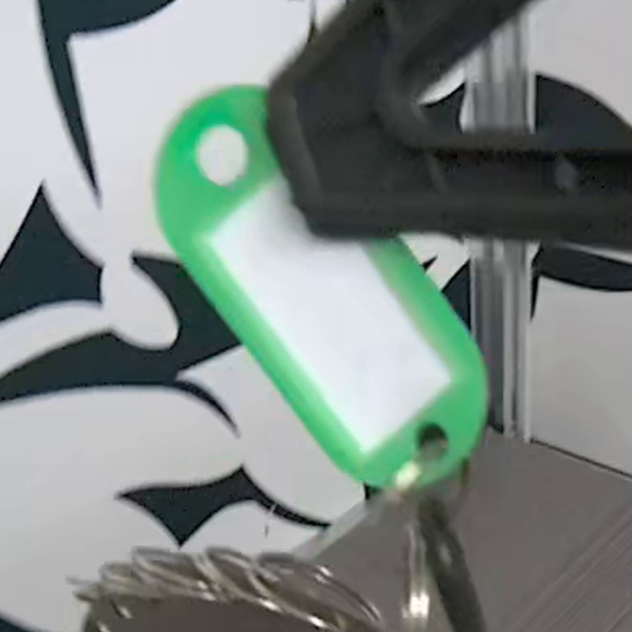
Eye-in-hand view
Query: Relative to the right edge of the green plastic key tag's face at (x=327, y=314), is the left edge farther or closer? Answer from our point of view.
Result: farther
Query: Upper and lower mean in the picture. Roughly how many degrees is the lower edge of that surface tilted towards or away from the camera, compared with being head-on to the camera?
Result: 2 degrees towards
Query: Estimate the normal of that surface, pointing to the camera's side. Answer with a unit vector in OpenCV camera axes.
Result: [-0.21, -0.03, -0.98]
